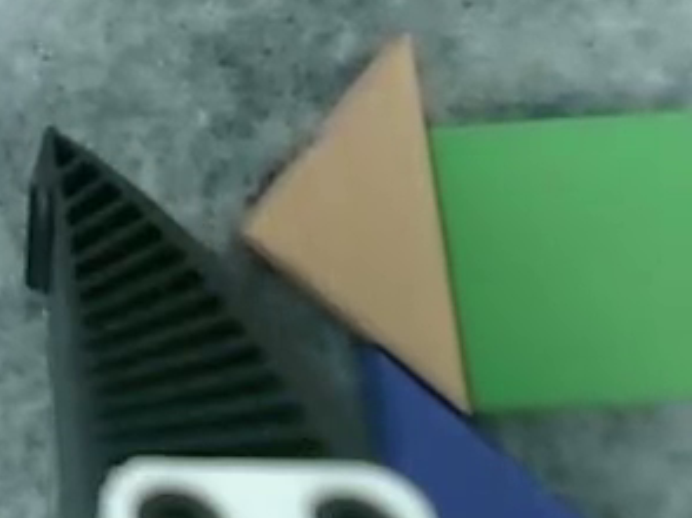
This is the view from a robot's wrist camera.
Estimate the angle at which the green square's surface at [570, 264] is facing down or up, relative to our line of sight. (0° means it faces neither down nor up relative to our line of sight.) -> Up by 1°
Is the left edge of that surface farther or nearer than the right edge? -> Nearer
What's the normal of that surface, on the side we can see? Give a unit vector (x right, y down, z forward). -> x=0.25, y=0.00, z=-0.97
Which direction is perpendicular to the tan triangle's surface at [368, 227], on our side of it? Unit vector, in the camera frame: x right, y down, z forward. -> x=0.27, y=-0.03, z=-0.96
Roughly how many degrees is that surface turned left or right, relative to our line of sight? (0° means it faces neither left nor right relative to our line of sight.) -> Right by 17°
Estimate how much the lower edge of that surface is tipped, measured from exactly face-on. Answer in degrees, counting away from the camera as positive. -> -3
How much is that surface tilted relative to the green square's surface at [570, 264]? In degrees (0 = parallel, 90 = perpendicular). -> 2°
